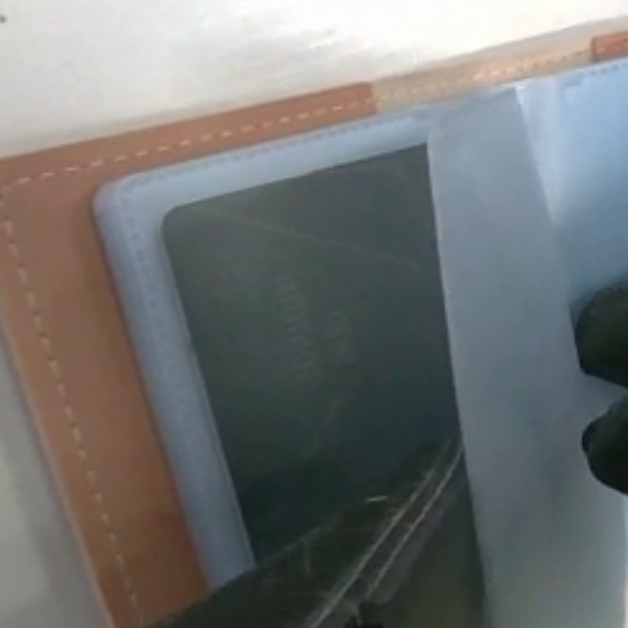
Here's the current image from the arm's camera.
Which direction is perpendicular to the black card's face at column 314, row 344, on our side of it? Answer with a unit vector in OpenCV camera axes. [0.45, 0.07, -0.89]
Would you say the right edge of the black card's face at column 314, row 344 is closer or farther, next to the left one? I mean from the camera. Farther
